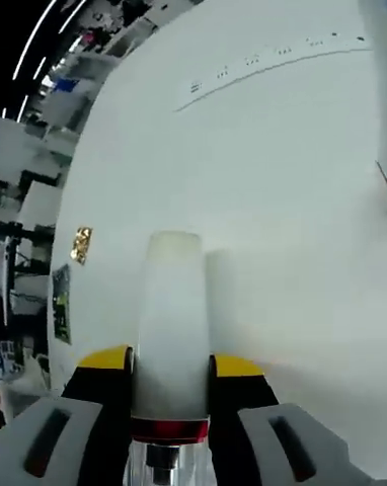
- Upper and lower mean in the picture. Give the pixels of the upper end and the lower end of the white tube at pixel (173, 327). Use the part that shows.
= (174, 232) and (171, 420)
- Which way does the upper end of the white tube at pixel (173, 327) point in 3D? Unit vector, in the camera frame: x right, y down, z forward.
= (-0.05, -0.79, 0.61)
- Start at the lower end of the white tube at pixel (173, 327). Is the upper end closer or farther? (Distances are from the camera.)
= farther
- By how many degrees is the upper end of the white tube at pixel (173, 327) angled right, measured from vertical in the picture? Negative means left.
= 1
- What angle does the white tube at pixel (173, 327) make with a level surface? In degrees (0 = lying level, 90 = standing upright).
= 16°
